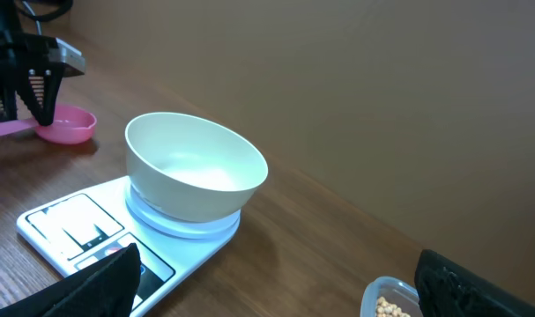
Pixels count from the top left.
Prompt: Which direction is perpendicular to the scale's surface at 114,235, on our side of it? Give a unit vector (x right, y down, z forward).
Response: [0.35, -0.80, -0.50]

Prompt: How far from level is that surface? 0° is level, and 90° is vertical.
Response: 6 deg

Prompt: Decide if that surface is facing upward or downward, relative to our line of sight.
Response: upward

